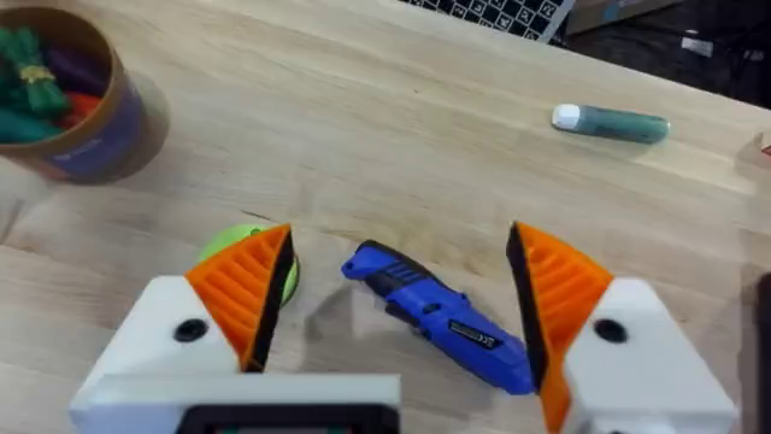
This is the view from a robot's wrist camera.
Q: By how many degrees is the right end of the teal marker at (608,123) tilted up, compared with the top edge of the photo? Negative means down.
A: -9
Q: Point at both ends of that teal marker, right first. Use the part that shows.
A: (668,133) and (553,115)
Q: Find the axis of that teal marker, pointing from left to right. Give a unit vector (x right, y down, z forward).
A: [0.99, 0.14, 0.06]
